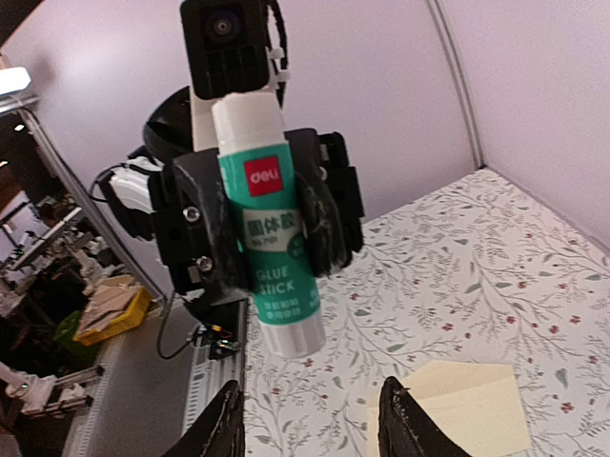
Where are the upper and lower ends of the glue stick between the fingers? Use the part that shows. column 240, row 92 and column 302, row 356
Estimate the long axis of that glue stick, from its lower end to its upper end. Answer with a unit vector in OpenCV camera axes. [-0.21, -0.96, -0.19]
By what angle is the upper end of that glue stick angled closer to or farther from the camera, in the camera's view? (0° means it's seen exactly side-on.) Closer by 11°.
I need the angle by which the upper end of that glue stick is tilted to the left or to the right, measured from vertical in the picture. Left by 13°.
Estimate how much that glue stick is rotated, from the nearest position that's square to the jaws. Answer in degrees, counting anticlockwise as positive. 11
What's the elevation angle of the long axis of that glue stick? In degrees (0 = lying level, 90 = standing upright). 67°.
